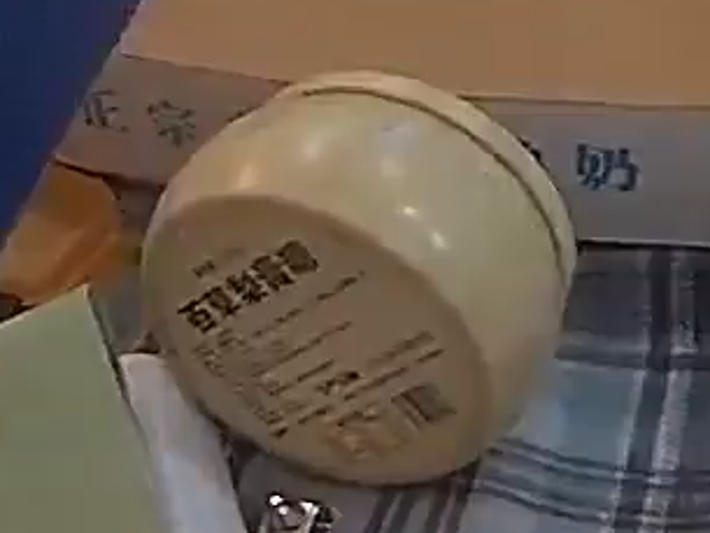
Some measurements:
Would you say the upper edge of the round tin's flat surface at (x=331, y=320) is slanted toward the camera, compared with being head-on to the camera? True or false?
True

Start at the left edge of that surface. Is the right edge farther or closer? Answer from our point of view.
Closer

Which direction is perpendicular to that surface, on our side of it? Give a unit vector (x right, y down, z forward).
[-0.38, 0.53, -0.76]

